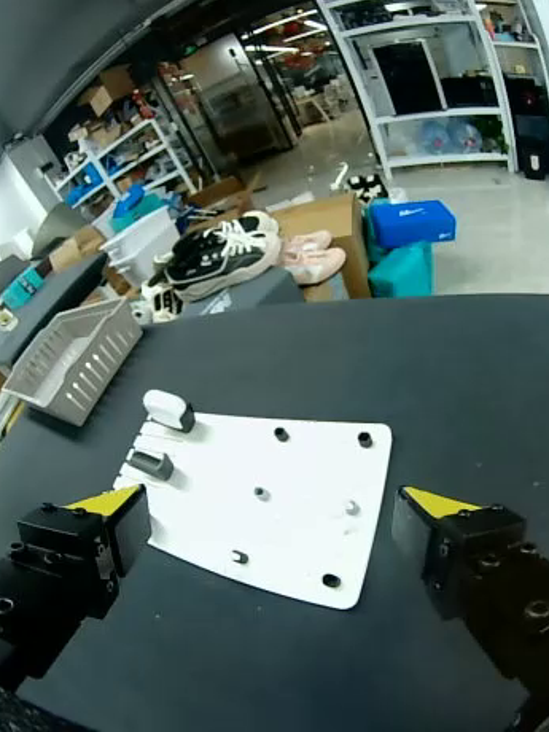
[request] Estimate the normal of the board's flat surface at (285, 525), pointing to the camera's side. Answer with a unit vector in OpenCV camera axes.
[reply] [-0.38, -0.64, -0.67]
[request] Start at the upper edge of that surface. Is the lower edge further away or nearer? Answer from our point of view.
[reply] nearer
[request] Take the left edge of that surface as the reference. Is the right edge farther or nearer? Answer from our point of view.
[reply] nearer
